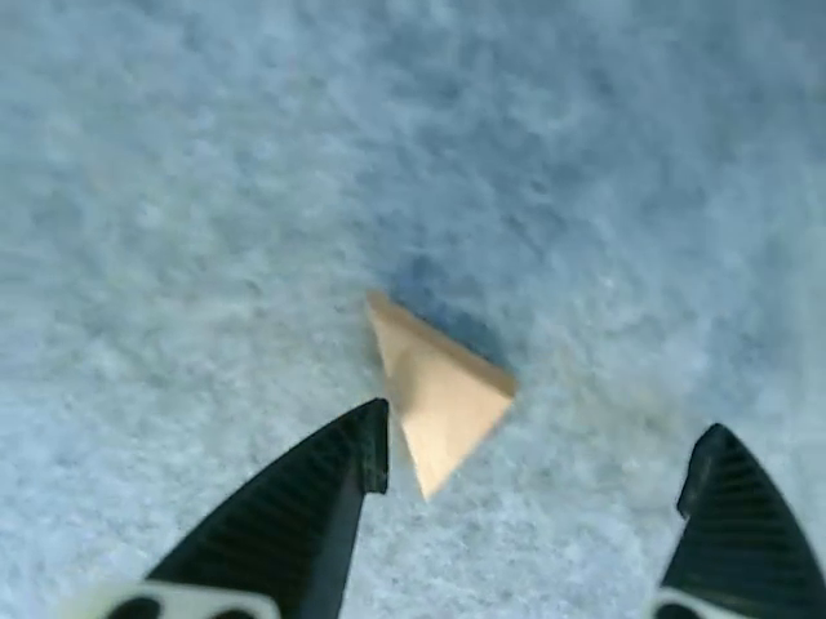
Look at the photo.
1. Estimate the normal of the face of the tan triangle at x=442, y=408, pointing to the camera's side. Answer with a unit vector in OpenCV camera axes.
[-0.14, 0.38, -0.91]
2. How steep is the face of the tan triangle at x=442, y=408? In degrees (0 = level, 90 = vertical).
3 deg
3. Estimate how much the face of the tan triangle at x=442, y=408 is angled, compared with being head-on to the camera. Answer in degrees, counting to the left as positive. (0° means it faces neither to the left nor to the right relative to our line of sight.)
7
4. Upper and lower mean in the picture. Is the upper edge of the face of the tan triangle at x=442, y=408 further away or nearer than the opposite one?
nearer
